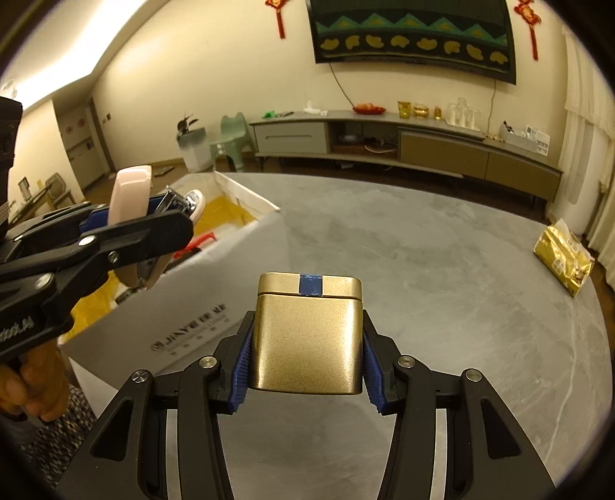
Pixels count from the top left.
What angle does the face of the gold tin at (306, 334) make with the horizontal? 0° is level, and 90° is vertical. 23 deg
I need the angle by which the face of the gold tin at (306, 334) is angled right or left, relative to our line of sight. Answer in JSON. {"direction": "left", "degrees": 1}
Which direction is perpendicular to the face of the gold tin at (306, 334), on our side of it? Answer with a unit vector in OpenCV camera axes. (-0.02, -0.46, -0.89)
